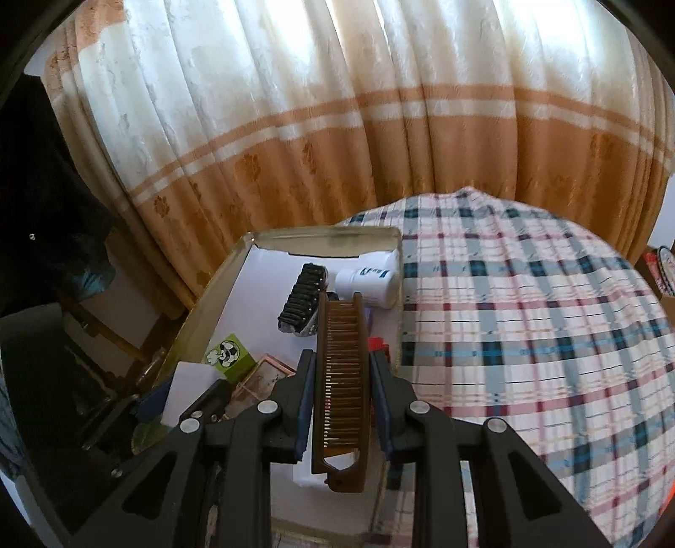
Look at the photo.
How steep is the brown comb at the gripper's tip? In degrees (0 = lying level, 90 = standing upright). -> 10 degrees
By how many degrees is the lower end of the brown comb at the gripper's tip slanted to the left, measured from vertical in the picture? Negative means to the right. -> 0
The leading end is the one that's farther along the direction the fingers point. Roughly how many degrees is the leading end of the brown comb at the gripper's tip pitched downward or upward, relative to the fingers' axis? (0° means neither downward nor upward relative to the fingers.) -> upward by 41 degrees
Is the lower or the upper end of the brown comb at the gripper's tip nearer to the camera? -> the lower end
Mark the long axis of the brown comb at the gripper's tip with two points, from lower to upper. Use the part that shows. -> (339, 492) and (341, 291)
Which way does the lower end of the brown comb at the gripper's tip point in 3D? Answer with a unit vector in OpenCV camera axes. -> [-0.01, 0.80, -0.61]
